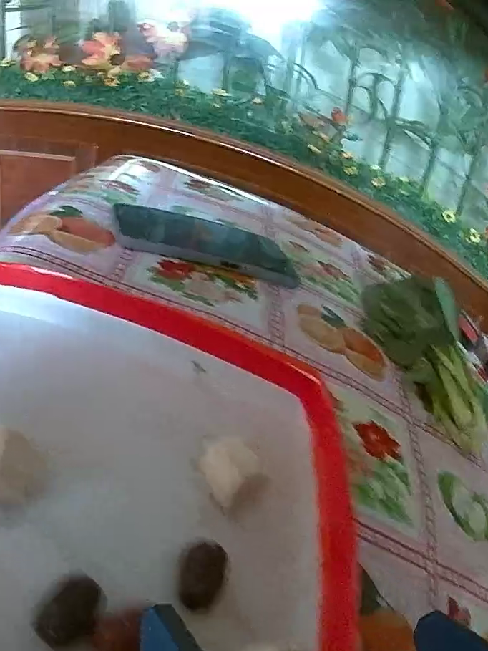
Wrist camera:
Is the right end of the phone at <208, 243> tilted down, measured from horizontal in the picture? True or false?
true
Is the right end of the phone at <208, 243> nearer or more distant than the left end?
more distant
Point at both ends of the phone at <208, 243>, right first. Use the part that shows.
<301, 273> and <111, 222>
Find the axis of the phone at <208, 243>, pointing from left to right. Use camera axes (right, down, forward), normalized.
(0.90, 0.20, 0.40)
